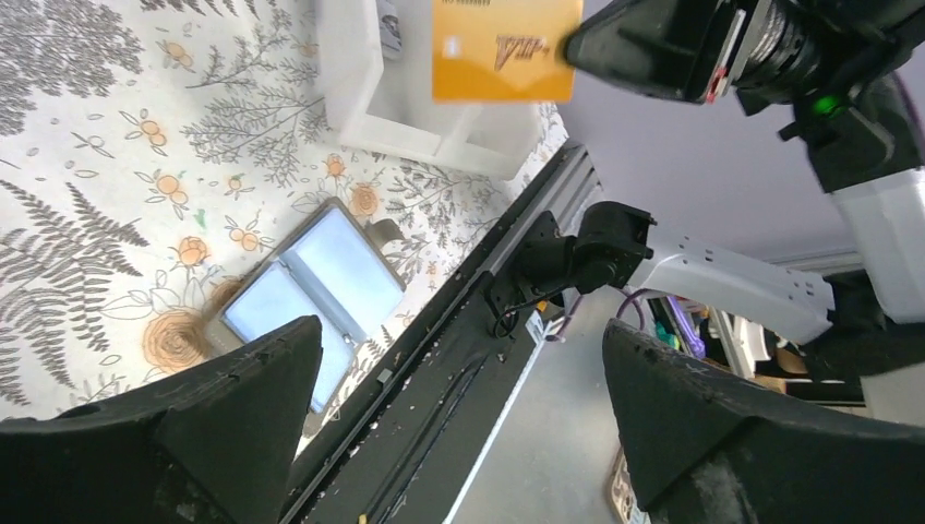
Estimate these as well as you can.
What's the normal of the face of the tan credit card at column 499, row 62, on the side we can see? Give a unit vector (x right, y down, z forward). [0.32, 0.34, -0.88]
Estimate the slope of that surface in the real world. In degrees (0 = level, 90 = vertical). 42 degrees
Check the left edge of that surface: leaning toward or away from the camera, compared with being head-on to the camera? toward the camera
